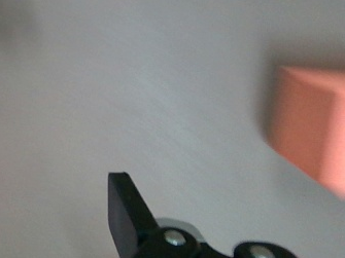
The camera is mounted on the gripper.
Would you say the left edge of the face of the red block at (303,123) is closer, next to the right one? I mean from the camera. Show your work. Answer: Normal (right, down, forward): [-0.95, -0.04, -0.29]
Result: No.
